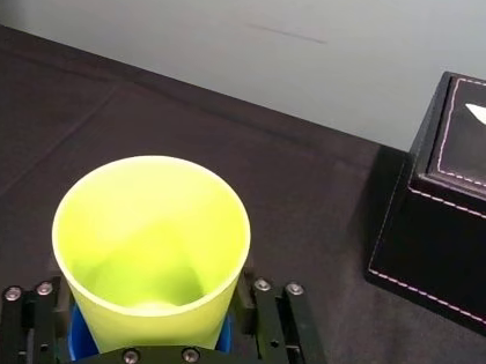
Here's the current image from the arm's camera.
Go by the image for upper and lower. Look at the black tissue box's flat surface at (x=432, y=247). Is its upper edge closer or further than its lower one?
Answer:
closer
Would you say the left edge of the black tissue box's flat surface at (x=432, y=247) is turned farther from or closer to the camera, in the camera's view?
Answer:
farther
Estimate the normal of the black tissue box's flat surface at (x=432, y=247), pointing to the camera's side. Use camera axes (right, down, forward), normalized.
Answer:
[-0.41, 0.61, -0.68]
